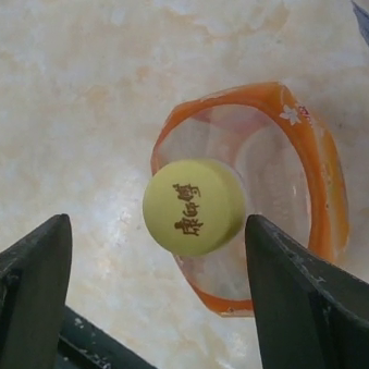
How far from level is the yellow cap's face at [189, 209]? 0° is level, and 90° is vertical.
14°
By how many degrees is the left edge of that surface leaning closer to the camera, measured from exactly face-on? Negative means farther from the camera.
-10
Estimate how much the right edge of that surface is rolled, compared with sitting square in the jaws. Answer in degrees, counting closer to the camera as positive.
13
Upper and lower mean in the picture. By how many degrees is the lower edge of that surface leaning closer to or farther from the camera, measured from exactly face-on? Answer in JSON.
{"direction": "farther", "degrees": 4}
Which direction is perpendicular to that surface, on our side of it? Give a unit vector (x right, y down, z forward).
(-0.19, 0.01, -0.98)
